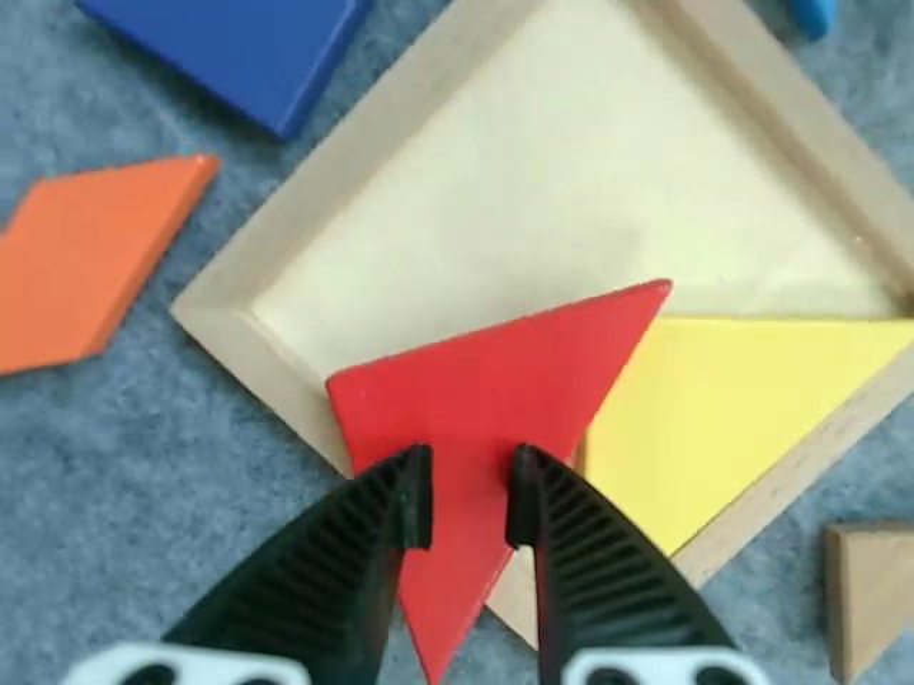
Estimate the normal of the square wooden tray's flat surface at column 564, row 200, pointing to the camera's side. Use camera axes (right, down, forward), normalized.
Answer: (0.00, 0.15, -0.99)
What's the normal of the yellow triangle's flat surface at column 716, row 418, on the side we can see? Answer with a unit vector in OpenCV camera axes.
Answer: (0.01, 0.14, -0.99)
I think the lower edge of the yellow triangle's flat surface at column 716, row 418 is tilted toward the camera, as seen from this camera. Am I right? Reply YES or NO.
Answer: NO
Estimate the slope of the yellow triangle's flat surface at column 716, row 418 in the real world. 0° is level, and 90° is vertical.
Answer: 2°
